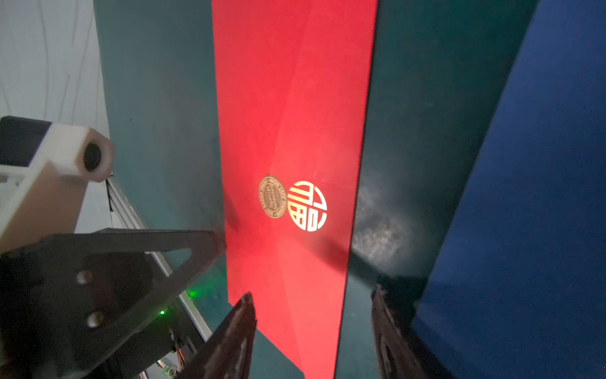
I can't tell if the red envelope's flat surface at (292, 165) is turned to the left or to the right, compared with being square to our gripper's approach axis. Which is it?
left
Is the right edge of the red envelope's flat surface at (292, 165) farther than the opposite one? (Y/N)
N
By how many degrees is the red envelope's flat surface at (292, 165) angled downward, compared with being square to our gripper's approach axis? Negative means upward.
-12
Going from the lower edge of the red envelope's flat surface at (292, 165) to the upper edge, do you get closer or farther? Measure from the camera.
closer
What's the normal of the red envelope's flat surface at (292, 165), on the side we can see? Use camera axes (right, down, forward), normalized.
[-0.62, 0.21, -0.76]
